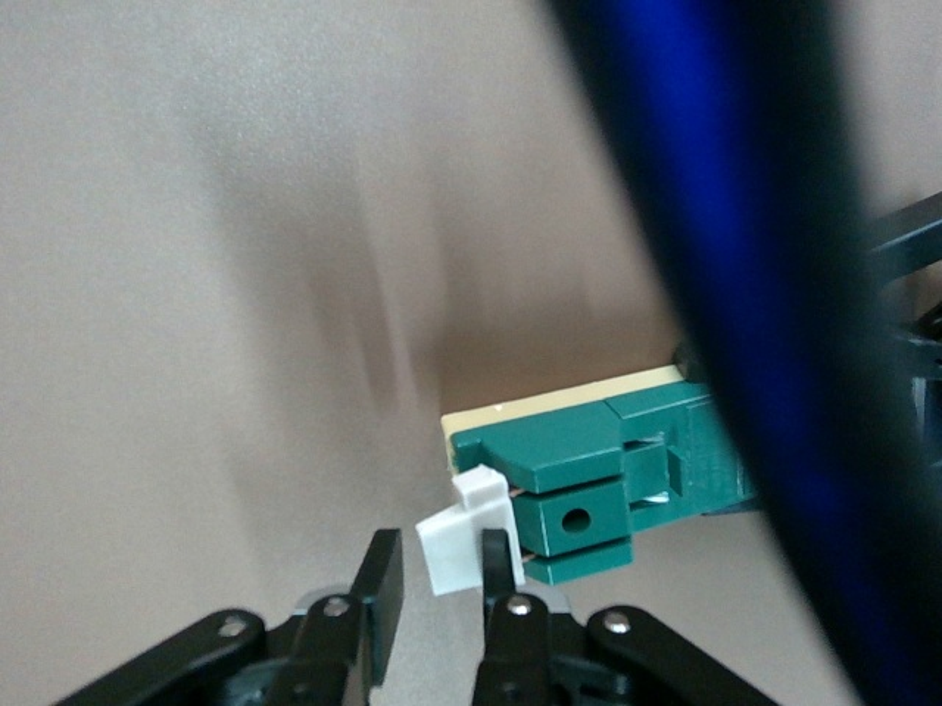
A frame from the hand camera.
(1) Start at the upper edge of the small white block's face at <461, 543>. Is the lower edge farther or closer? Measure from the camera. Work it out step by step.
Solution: Normal (right, down, forward): [0.16, 0.12, -0.98]
Result: farther
